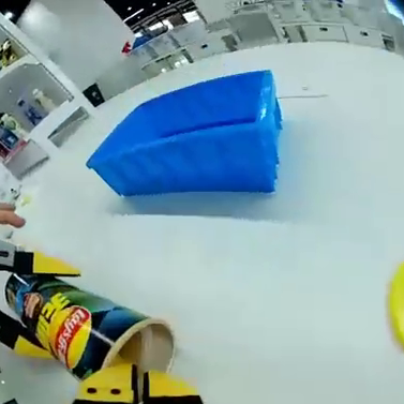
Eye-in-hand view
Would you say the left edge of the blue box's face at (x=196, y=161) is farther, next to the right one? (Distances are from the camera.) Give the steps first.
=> Normal (right, down, forward): [-0.28, 0.80, -0.54]
Result: Yep.
